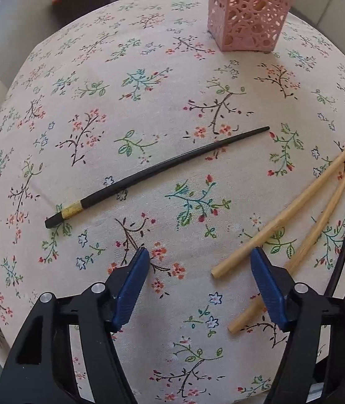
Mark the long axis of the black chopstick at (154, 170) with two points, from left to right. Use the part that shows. (45, 225) and (269, 127)
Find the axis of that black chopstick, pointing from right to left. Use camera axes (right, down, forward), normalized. [-0.92, 0.40, 0.00]
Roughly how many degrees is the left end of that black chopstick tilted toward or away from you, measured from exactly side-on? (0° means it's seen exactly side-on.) 2° away from me
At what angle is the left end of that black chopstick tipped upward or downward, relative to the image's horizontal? 24° downward
